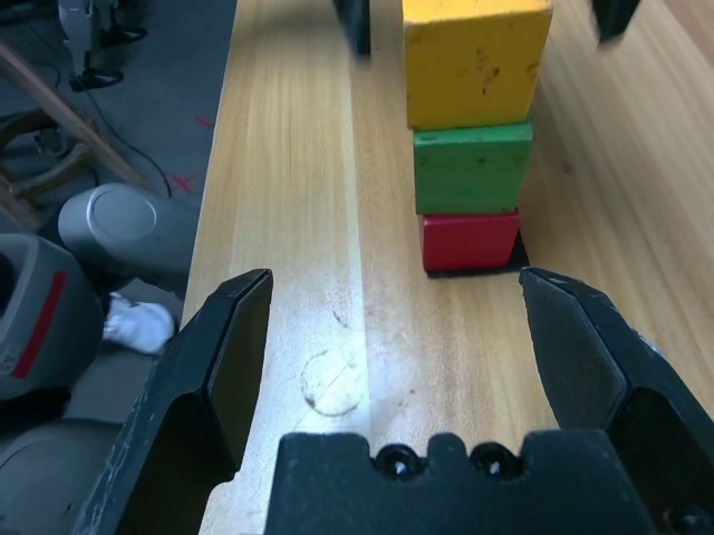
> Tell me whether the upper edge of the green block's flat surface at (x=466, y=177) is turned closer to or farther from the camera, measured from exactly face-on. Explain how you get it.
Normal (right, down, forward): x=0.02, y=0.83, z=-0.56
Result: Closer
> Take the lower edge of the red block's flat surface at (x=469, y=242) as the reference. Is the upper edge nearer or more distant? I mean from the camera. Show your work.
Normal (right, down, forward): x=0.02, y=0.83, z=-0.56
Result: Nearer
